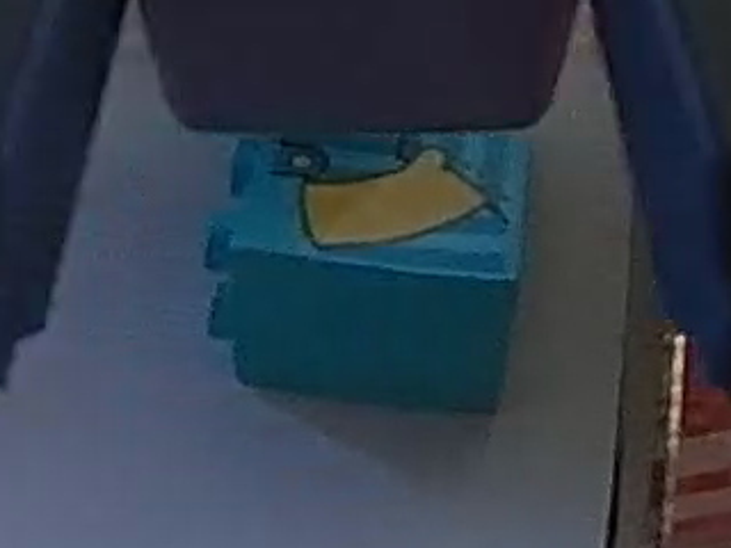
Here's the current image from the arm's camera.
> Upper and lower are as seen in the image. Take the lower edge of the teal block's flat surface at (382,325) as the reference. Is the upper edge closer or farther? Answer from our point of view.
Closer.
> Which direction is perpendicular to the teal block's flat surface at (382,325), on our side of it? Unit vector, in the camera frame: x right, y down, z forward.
x=-0.13, y=0.73, z=-0.67
